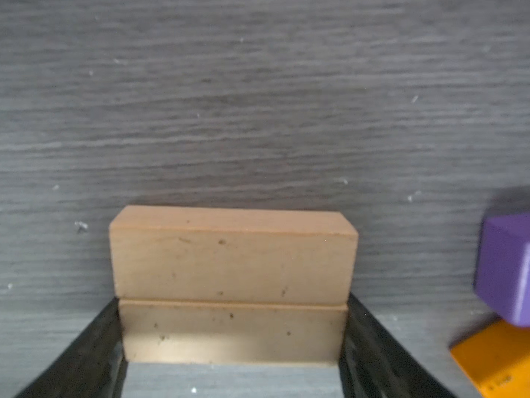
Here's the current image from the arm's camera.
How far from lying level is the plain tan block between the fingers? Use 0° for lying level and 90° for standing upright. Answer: 0 deg
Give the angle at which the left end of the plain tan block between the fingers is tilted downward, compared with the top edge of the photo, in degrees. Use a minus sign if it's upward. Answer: -2
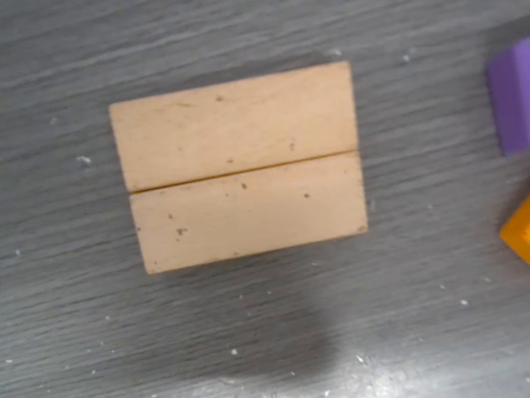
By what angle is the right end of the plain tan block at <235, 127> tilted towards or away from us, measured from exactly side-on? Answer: 0 deg
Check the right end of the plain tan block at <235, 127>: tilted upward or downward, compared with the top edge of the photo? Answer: upward
